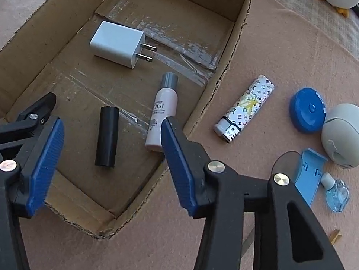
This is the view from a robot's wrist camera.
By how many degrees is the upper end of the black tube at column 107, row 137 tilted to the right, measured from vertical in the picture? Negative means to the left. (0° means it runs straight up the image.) 5
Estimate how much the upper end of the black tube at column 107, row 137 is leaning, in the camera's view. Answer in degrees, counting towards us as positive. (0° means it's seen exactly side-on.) -5
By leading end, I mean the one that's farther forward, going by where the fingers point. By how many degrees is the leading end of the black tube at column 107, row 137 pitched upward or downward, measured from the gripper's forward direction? 51 degrees up
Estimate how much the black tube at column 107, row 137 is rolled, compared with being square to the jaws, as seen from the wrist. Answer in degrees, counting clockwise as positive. 6
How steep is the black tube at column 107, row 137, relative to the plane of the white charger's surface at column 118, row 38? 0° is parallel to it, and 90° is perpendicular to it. 6 degrees
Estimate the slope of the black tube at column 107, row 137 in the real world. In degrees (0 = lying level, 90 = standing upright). 6 degrees
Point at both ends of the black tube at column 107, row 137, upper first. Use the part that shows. column 110, row 106 and column 105, row 167
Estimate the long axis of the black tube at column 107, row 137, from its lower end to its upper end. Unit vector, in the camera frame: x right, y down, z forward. x=0.01, y=-0.99, z=0.11
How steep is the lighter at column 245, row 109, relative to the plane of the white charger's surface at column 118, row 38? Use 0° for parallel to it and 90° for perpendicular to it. 0 degrees
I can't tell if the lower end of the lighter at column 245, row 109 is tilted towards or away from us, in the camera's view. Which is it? Towards
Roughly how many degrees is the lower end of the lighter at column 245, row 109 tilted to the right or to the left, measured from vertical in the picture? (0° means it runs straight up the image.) 40 degrees left
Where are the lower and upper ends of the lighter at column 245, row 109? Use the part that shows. column 220, row 137 and column 268, row 79
